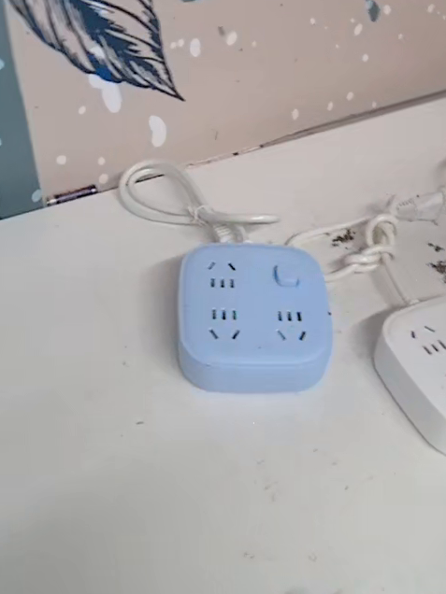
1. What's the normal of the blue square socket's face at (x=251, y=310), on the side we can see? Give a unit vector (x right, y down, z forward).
[0.09, -0.64, -0.76]
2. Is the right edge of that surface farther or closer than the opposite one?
Farther
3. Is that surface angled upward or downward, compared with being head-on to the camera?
Up
